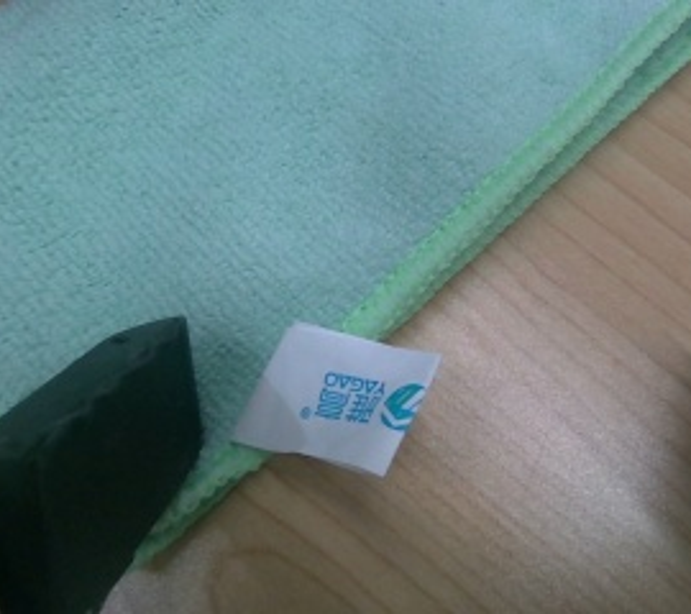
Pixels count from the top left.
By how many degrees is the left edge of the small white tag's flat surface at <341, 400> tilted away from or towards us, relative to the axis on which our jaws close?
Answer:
5° away
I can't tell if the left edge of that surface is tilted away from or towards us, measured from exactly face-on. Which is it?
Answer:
away
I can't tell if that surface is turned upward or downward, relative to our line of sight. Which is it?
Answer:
up
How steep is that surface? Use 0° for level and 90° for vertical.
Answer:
6°
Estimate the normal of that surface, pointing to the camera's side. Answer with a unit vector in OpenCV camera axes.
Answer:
[-0.19, -0.30, -0.93]
